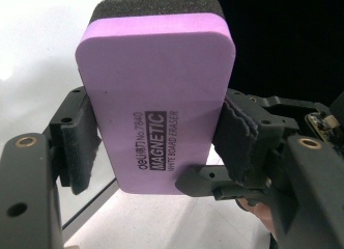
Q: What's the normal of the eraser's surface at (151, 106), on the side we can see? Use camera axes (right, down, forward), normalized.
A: [0.02, 0.63, -0.77]
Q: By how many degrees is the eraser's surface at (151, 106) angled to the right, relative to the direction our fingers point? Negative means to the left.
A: -5
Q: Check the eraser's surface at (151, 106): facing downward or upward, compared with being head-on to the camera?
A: down
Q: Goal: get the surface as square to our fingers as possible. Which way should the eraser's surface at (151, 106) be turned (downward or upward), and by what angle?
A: turn it up by 22 degrees
